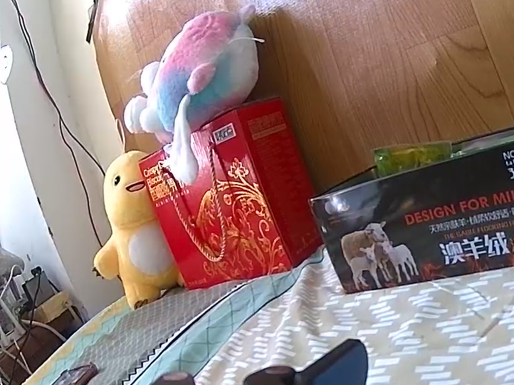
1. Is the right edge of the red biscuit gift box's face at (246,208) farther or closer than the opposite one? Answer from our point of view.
closer
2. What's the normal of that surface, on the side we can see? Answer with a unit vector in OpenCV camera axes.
(-0.58, 0.27, -0.77)
